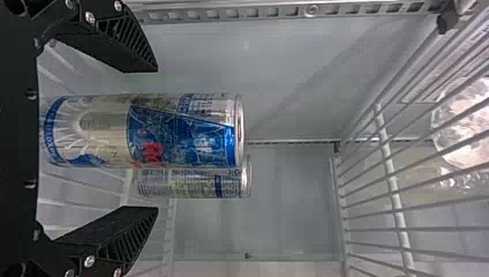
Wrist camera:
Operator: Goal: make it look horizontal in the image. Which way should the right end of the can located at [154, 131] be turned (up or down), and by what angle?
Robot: Turn it 1° down
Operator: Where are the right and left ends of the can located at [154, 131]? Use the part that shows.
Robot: [243, 129] and [40, 134]
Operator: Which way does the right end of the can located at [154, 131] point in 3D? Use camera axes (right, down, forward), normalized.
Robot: (1.00, -0.02, -0.02)
